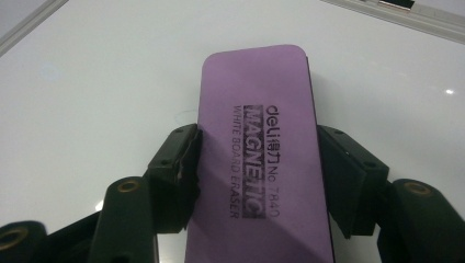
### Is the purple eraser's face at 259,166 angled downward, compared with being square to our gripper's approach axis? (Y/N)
N

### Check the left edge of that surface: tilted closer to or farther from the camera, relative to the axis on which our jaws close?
farther from the camera

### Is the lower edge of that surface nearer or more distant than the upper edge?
nearer

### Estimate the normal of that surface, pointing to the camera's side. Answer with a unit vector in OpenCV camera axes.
(-0.17, -0.34, -0.93)

